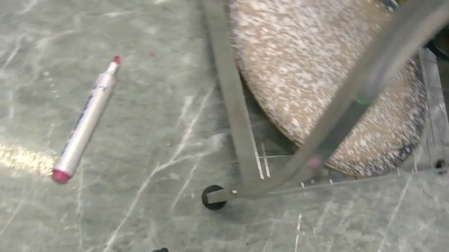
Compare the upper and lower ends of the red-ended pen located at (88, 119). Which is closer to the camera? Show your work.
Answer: Ends: lower (58, 183); upper (117, 56)
Axis, upper to lower (right, down, forward): (-0.33, 0.85, -0.41)
Result: The lower end.
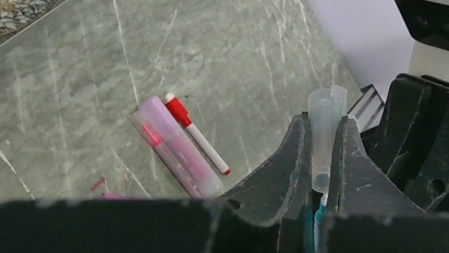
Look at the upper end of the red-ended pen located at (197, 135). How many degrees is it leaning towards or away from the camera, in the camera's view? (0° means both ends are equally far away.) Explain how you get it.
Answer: Ends: upper (165, 95); lower (228, 174)
Axis, lower to upper (right, down, forward): (-0.58, -0.77, -0.27)
Result: 15 degrees towards the camera.
